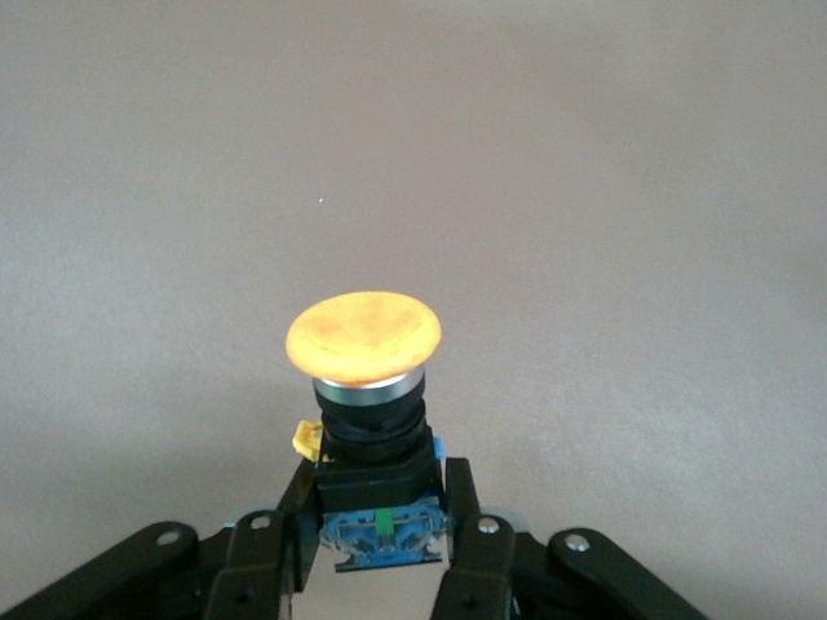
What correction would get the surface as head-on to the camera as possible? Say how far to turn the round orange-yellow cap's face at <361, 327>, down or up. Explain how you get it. Normal (right, down, forward): x=-0.08, y=-0.82, z=-0.57
Result: Turn it down by 54 degrees.
